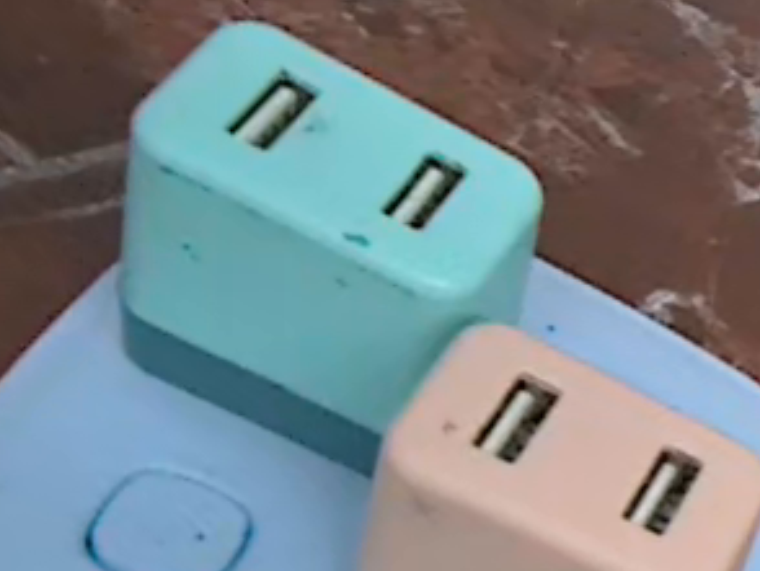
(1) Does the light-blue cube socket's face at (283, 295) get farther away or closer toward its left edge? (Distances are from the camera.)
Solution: Farther away
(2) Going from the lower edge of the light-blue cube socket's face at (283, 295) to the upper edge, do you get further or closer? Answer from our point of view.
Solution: Closer
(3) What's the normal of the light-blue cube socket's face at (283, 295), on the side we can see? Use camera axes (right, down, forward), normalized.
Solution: (-0.50, 0.62, -0.60)
